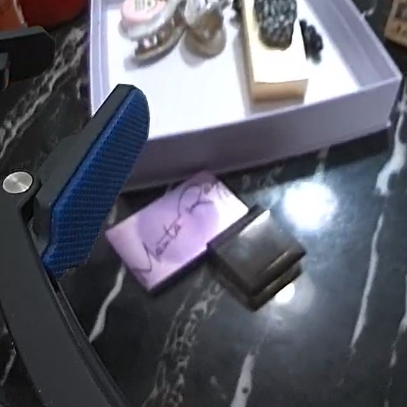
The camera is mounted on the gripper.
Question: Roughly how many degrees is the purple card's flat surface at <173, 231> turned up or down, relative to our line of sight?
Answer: 21° up

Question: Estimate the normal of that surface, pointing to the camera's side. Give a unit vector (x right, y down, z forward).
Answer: (-0.10, -0.42, -0.90)

